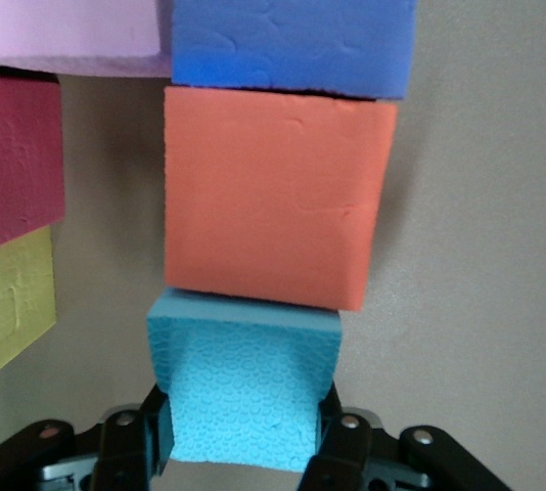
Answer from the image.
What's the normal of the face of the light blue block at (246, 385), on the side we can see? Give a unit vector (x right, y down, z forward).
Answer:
[-0.06, 0.33, -0.94]
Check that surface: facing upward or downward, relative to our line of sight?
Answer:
downward
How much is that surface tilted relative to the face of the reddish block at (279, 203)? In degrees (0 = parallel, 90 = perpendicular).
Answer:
3 deg
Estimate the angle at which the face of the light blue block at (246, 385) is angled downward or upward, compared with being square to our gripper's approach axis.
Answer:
downward by 15 deg
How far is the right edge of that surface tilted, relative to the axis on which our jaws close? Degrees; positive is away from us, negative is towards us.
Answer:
-4
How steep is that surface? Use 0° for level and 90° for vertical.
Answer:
4 deg
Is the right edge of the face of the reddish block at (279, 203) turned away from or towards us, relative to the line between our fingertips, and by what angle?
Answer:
towards us by 7 deg
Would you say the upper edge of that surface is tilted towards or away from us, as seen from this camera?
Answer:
towards us
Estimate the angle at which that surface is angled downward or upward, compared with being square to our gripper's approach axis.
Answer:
downward by 14 deg
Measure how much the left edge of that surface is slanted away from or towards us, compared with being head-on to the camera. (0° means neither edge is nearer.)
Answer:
away from us by 6 deg
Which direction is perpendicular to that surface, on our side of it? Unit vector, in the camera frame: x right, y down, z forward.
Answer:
[-0.12, 0.32, -0.94]
